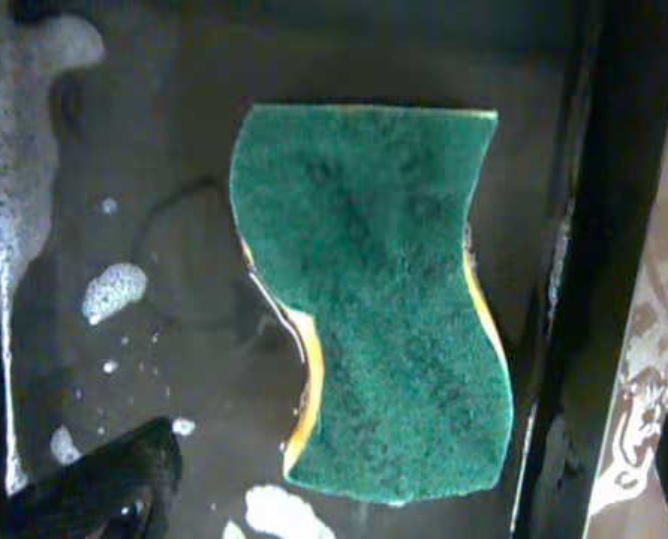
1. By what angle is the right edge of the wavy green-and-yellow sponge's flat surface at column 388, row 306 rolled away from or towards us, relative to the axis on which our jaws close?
6° away.
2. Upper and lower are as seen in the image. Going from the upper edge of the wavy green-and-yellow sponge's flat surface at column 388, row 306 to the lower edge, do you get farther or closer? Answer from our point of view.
Farther.
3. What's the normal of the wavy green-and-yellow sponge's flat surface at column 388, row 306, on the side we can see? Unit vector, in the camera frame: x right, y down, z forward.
x=-0.08, y=0.19, z=-0.98
